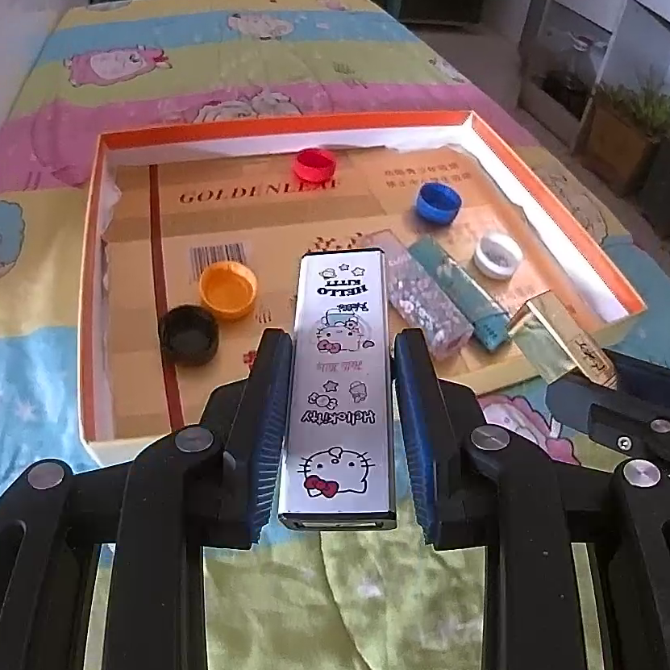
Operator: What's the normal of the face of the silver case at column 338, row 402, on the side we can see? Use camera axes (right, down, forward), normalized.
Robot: [-0.10, -0.59, -0.80]
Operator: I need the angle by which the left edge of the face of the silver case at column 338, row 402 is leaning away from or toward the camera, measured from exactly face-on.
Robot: Away from the camera by 6 degrees
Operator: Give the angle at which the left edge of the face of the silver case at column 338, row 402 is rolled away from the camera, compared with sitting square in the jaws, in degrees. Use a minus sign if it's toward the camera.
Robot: 5
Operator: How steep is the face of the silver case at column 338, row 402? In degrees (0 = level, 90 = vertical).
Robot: 12 degrees
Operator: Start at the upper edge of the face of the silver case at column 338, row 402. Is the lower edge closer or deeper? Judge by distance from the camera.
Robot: Closer
